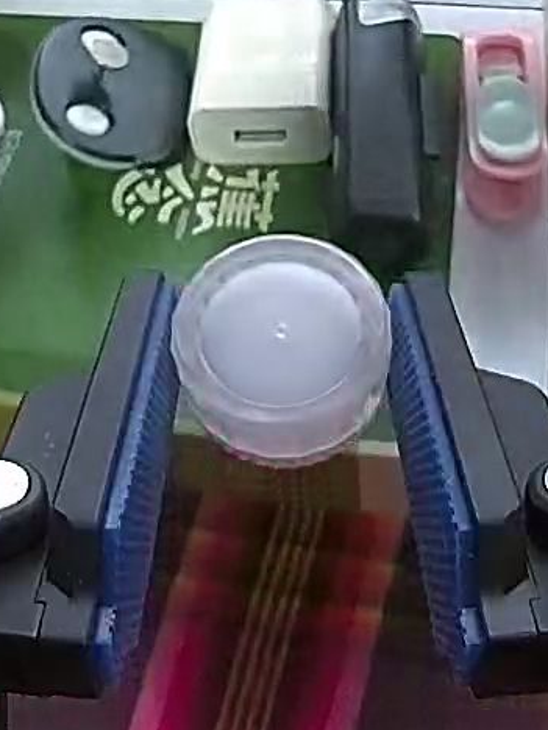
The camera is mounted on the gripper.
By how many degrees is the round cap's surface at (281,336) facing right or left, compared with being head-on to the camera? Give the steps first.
Normal (right, down, forward): (-0.14, -0.19, -0.97)
Result: 8 degrees left

